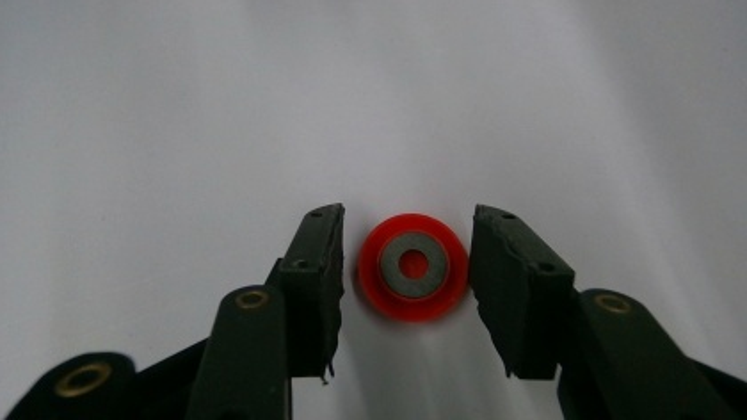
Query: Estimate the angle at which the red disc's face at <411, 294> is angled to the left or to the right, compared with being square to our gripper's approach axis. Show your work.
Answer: Normal (right, down, forward): (-0.01, -0.18, -0.98)
Fingers: (-0.02, -0.30, 0.95)
Result: 2° left
